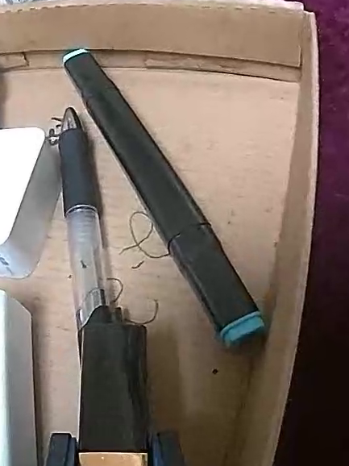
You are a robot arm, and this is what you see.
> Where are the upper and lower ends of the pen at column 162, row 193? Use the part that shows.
column 70, row 50 and column 247, row 341
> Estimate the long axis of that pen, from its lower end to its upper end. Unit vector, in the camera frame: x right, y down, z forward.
(-0.42, -0.74, 0.52)
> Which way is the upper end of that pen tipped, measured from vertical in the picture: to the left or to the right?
To the left.
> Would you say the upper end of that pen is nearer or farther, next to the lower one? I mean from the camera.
Farther.
